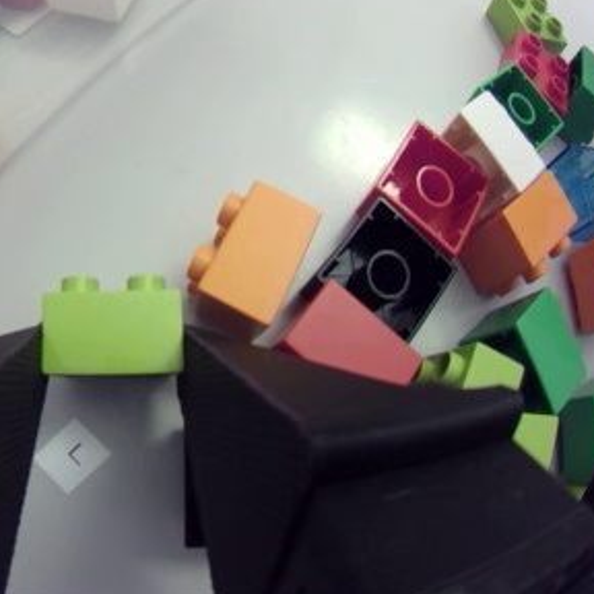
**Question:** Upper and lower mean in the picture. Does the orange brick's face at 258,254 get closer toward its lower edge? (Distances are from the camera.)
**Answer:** Yes.

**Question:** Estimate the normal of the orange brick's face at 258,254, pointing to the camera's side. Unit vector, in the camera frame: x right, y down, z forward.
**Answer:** (0.22, -0.23, -0.95)

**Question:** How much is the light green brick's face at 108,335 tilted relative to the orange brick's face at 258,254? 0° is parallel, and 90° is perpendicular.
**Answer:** 10°.

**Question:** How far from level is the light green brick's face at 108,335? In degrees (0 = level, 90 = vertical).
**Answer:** 8°.

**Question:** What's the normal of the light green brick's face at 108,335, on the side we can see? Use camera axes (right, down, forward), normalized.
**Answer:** (0.35, -0.14, -0.93)

